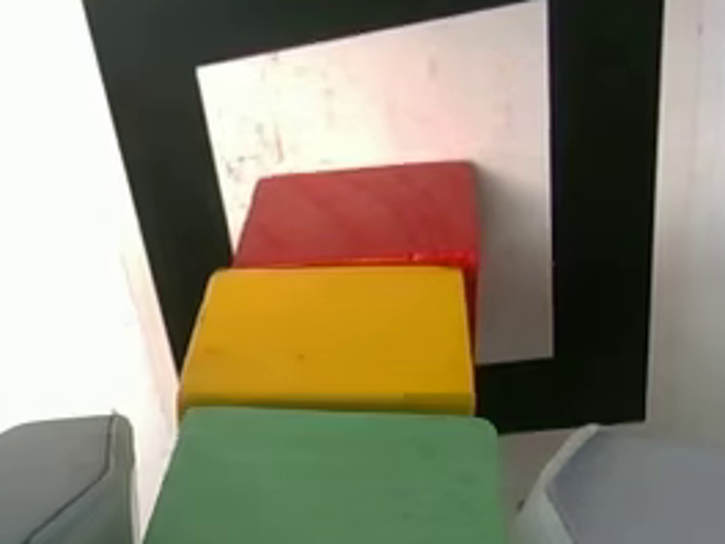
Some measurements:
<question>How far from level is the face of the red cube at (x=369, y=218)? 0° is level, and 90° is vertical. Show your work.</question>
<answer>Normal (right, down, forward): x=-0.04, y=-0.89, z=-0.45
Up: x=-0.02, y=0.44, z=-0.90
Result: 89°</answer>
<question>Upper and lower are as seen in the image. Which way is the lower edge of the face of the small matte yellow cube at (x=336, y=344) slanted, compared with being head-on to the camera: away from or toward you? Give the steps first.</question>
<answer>Normal (right, down, forward): x=-0.02, y=-0.89, z=-0.46
Result: toward</answer>
